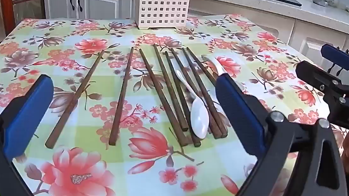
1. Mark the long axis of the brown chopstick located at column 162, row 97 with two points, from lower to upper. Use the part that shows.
column 185, row 145 and column 140, row 49
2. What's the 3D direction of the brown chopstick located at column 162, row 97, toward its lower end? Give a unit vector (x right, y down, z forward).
x=0.36, y=0.67, z=-0.66
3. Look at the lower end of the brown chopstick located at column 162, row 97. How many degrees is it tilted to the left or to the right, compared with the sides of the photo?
25° right
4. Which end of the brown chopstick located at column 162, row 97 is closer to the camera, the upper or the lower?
Lower
